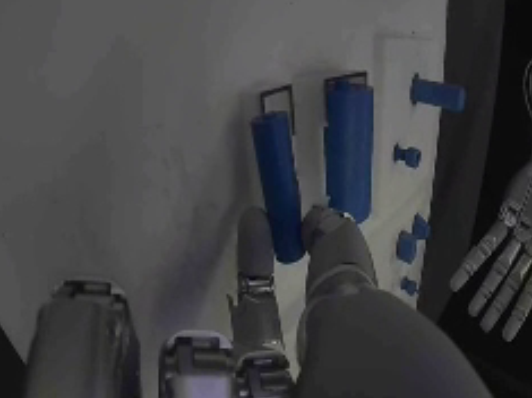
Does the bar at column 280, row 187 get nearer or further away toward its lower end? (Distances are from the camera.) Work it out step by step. Ends: lower column 290, row 263; upper column 270, row 110
Axis, upper to lower (right, down, forward): (0.18, 0.91, 0.38)
Result: Further away
